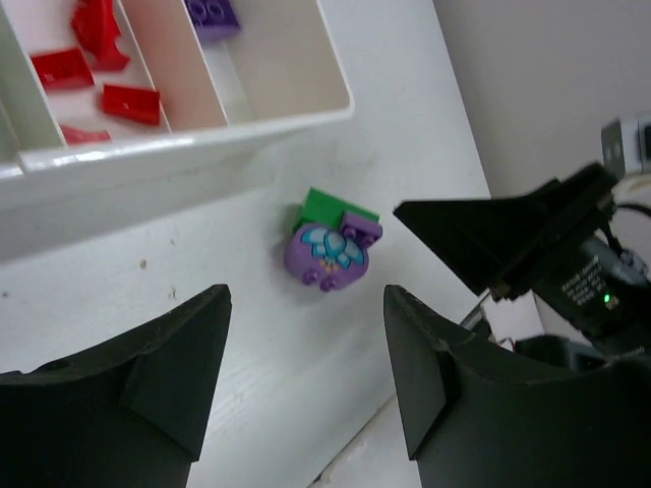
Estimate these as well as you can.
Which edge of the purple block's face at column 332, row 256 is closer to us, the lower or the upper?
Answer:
The lower edge.
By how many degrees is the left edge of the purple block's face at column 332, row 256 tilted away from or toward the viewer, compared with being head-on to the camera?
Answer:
Toward the viewer by 20 degrees.
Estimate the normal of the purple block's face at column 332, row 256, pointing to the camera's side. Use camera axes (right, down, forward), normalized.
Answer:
x=0.31, y=-0.32, z=-0.89
